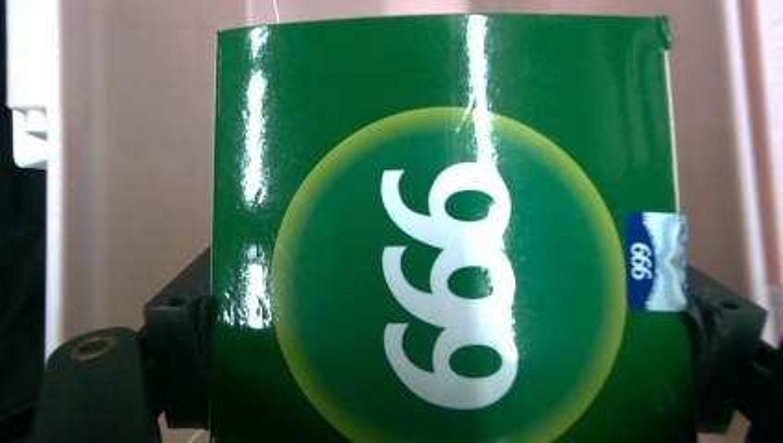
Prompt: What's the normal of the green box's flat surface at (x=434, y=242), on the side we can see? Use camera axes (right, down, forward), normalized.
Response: x=-0.02, y=0.00, z=-1.00

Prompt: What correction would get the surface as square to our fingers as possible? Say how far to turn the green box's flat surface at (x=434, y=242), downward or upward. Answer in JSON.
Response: {"turn": "down", "degrees": 18}

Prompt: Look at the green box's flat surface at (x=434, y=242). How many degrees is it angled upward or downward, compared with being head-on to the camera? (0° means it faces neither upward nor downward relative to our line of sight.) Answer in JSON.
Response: {"direction": "down", "degrees": 3}

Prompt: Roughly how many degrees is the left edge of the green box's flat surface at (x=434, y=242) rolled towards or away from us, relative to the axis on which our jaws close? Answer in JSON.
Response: {"direction": "away", "degrees": 2}

